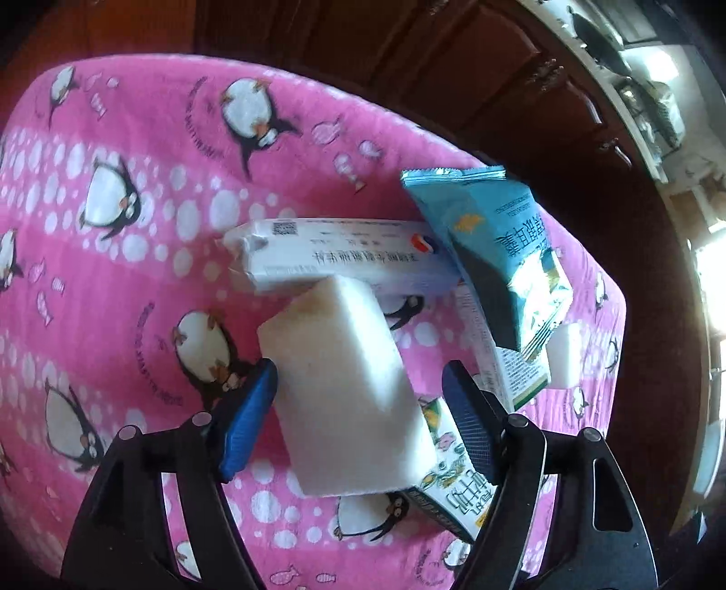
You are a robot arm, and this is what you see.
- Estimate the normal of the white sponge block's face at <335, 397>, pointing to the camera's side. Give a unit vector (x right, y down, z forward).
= x=-0.37, y=-0.21, z=-0.90
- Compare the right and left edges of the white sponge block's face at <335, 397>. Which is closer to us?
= Right
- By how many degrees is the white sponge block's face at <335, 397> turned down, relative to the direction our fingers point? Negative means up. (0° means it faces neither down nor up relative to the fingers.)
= -28
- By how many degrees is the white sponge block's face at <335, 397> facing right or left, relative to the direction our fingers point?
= 26 degrees left
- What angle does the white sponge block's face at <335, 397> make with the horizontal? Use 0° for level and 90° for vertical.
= 45 degrees
